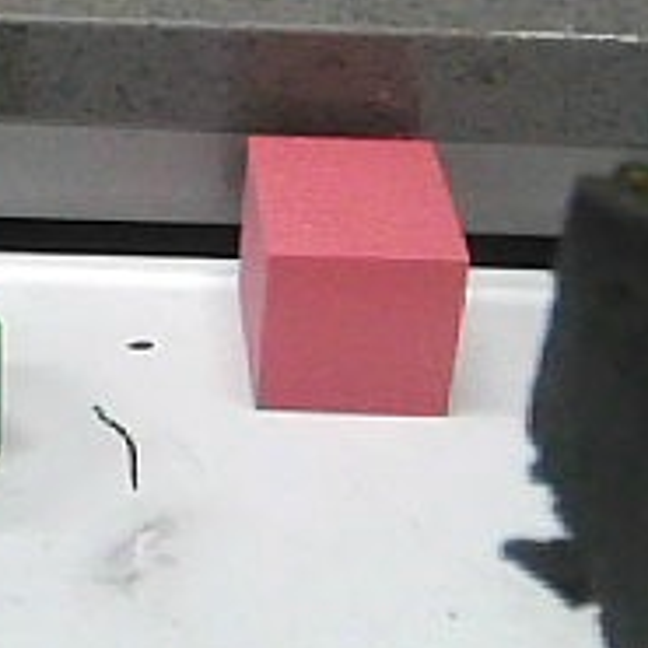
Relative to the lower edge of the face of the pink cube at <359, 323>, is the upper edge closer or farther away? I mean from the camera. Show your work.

Normal (right, down, forward): x=0.08, y=0.67, z=-0.74
Result: closer

